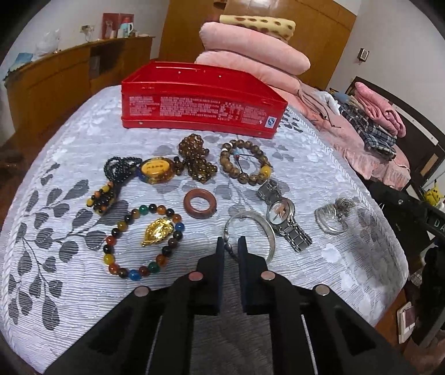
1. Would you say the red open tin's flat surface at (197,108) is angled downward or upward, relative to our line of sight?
Down
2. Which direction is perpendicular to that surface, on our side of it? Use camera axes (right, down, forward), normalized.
[0.17, 0.72, -0.67]
